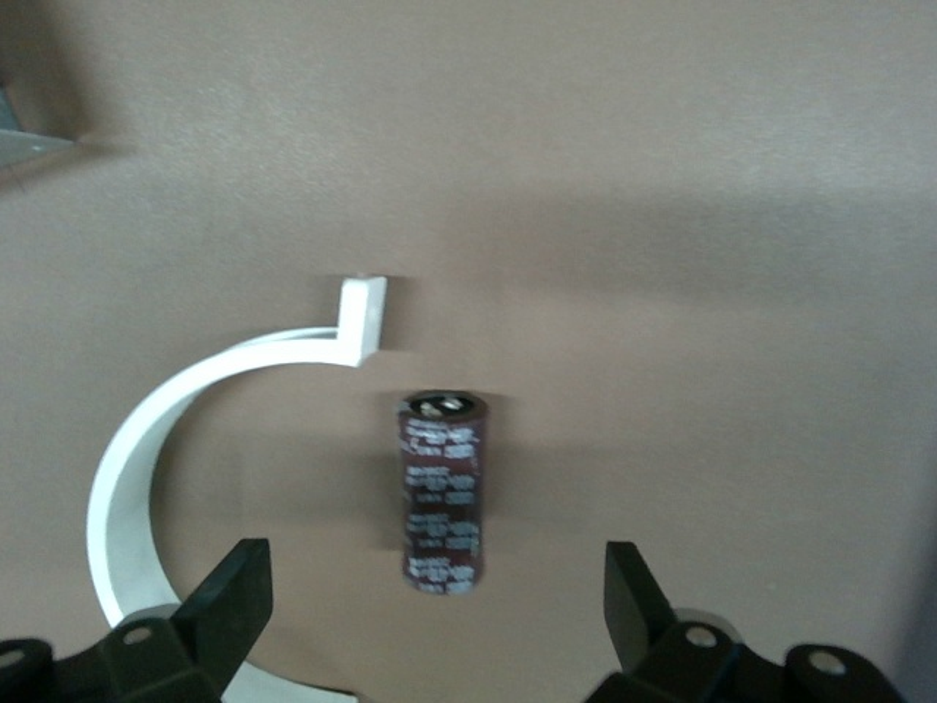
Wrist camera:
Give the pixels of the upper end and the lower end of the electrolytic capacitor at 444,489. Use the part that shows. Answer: 443,391 and 444,593
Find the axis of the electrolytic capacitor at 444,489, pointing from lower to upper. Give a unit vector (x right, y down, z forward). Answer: [0.01, -0.97, -0.25]
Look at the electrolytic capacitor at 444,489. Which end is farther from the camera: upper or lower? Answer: The lower end.
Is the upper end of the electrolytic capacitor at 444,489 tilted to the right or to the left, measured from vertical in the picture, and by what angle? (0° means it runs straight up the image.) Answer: 0°.
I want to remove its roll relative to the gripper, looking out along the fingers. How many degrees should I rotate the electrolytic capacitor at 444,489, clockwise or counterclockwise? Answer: Turn it 2° counterclockwise.
